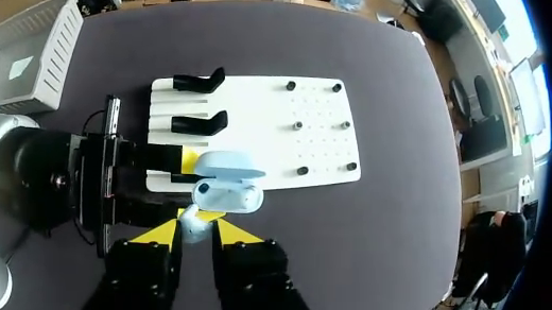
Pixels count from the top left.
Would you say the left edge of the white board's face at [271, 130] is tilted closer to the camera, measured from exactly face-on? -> yes
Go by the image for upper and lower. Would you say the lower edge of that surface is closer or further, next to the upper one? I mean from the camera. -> closer
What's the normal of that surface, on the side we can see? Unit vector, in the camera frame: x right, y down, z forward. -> [0.26, -0.20, -0.94]
